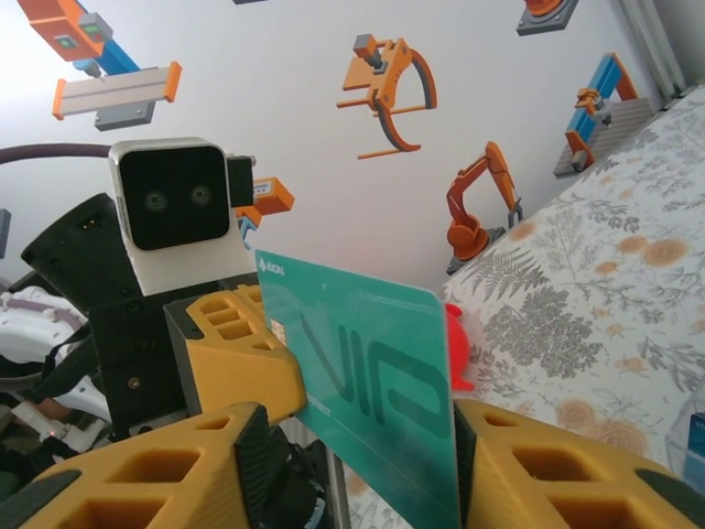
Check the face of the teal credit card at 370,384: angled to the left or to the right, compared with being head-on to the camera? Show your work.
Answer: Normal (right, down, forward): [-0.83, 0.22, -0.51]
Result: left
